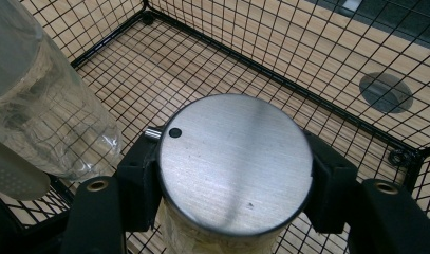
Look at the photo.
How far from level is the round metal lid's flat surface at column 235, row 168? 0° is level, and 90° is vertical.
9 degrees
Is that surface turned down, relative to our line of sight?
no
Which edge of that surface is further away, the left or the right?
the right edge
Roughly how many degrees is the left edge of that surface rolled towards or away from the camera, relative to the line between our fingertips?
2 degrees towards the camera
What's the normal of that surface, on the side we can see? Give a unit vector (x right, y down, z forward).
[0.08, -0.58, -0.81]
